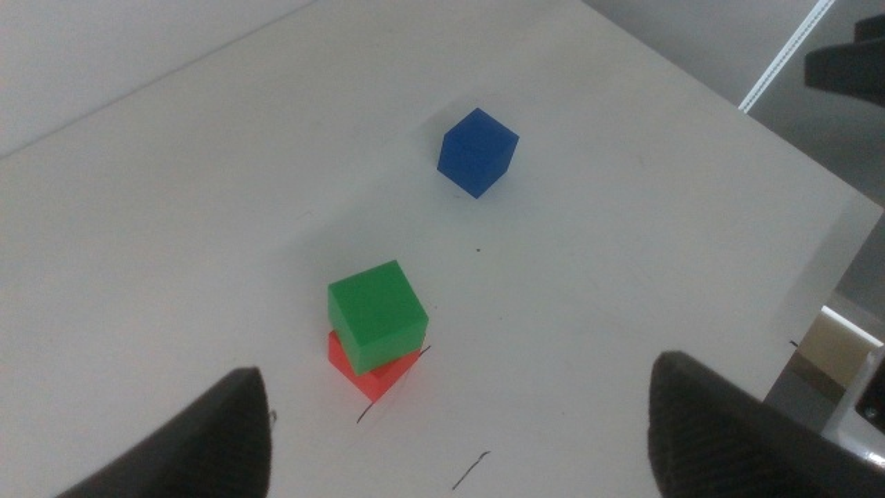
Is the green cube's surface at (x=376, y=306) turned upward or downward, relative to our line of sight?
Up.
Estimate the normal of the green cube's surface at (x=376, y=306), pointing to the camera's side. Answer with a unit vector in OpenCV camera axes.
x=0.16, y=-0.47, z=-0.87
